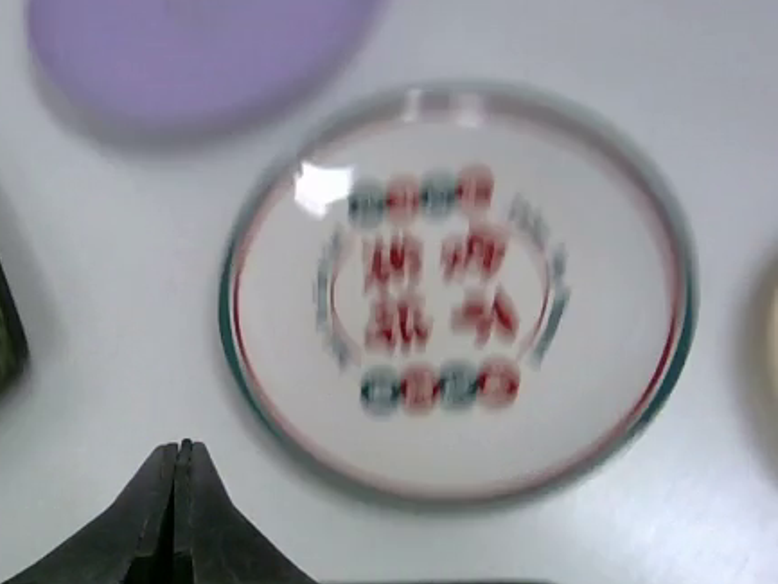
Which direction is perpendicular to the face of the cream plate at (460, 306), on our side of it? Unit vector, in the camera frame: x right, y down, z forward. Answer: (-0.03, -0.39, -0.92)
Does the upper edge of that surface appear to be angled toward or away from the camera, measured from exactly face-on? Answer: away from the camera
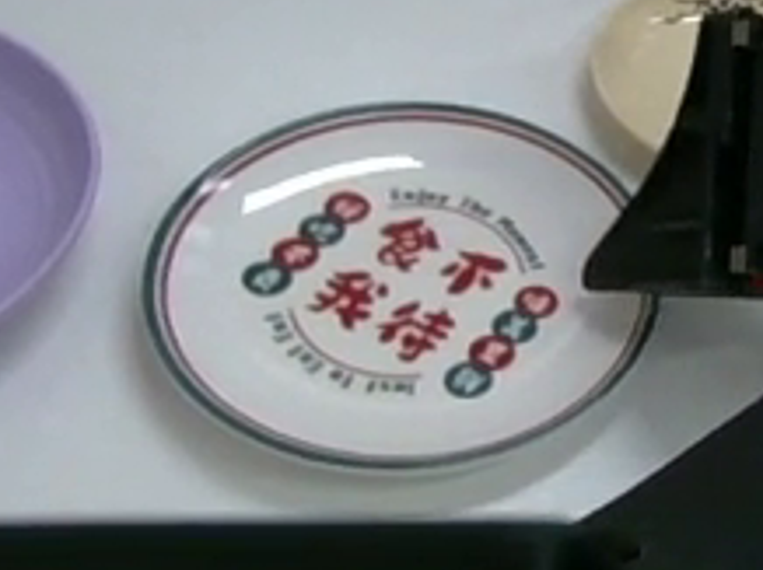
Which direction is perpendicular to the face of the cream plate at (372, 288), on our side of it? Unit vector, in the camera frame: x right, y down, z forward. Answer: (-0.01, -0.64, -0.77)
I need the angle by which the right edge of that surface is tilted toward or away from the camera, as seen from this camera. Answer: toward the camera by 1 degree
